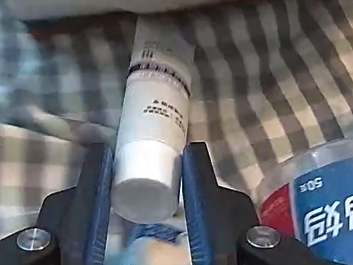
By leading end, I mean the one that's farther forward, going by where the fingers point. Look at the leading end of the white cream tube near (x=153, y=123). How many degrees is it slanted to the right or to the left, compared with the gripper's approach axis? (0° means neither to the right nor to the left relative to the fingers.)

To the right by 6°.

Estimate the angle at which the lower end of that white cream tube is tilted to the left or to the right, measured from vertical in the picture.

To the left by 7°.

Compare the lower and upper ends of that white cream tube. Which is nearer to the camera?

The lower end.

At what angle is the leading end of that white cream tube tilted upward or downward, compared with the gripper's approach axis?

Upward by 17°.

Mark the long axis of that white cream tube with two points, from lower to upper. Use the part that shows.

(x=140, y=223) and (x=165, y=23)

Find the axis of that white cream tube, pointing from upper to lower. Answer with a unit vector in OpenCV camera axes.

(-0.04, 0.68, -0.73)

